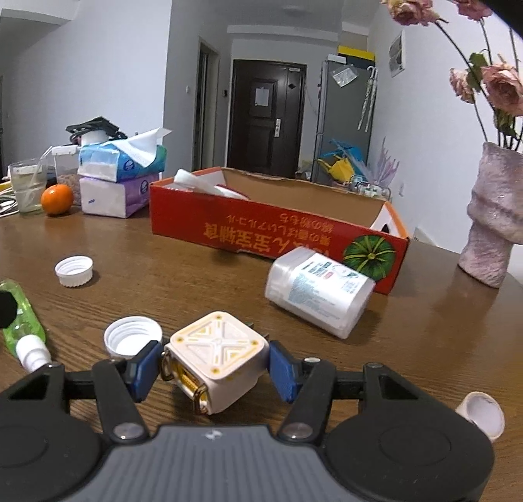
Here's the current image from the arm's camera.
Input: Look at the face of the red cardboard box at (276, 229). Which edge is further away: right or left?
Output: The left edge.
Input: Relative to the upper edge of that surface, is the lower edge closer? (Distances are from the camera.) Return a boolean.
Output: False
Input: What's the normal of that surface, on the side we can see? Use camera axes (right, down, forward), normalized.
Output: (-0.30, 0.40, -0.87)
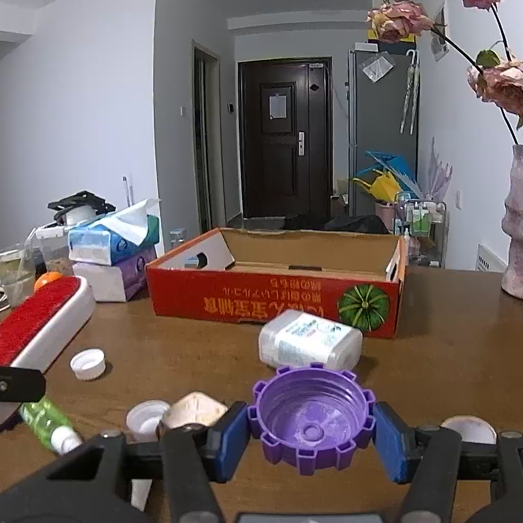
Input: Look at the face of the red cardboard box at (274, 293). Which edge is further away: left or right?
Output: The left edge.
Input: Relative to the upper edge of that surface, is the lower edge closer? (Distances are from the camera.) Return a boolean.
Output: False
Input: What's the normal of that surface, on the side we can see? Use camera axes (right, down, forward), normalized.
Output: (-0.34, 0.33, -0.88)
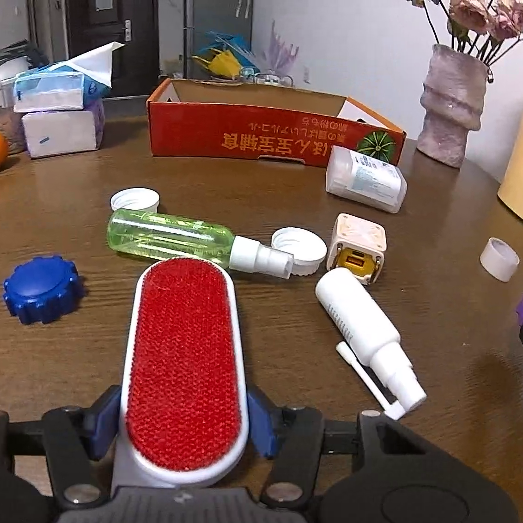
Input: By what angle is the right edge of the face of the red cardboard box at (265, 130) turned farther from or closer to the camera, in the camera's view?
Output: Farther from the camera by 9°.
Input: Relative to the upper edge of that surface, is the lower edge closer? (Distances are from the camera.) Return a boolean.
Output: False
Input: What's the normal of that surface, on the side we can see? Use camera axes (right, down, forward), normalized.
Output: (0.11, 0.65, -0.75)
